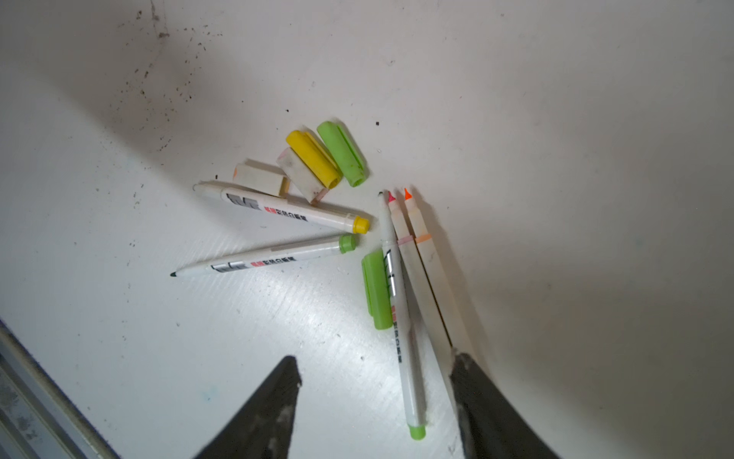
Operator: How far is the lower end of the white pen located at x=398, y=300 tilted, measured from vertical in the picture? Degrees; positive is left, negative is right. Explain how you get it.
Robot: Ends: lower x=418, y=439; upper x=382, y=191
Result: -8
